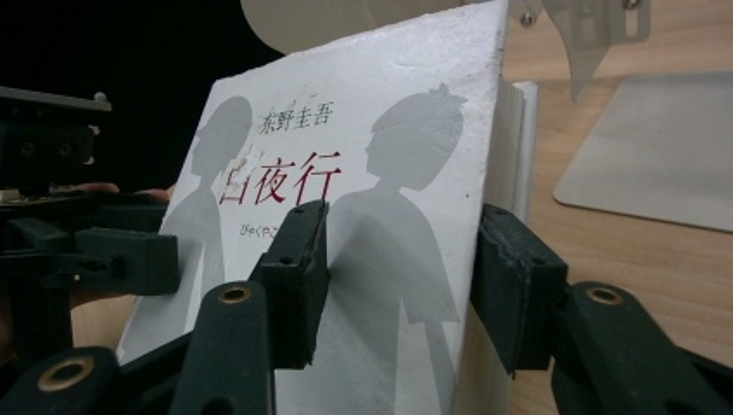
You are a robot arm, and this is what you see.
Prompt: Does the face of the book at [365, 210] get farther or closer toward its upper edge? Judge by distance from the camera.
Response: Farther.

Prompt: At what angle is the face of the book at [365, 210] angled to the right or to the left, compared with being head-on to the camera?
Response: 33 degrees left.

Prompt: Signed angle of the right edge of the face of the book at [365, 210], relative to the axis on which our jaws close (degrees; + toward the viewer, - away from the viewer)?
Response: 32

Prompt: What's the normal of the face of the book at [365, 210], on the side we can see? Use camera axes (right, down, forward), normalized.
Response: (-0.52, -0.31, -0.80)

